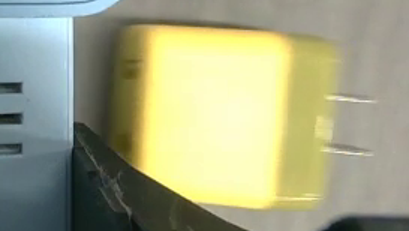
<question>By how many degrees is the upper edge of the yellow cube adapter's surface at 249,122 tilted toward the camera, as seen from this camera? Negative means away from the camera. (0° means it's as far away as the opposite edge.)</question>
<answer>7</answer>
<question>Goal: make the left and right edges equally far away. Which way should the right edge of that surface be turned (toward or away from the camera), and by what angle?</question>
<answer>turn it toward the camera by 24 deg</answer>
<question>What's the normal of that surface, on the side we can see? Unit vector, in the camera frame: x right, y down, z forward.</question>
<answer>(0.34, 0.11, -0.93)</answer>
